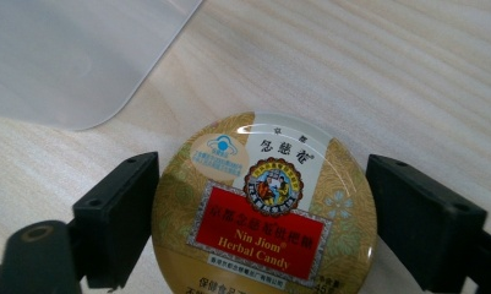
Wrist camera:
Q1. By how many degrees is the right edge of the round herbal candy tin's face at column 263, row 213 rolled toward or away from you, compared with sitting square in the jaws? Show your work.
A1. Normal (right, down, forward): x=-0.02, y=-0.10, z=-1.00
Line between the fingertips: x=1.00, y=0.01, z=0.05
Result: 4 deg toward

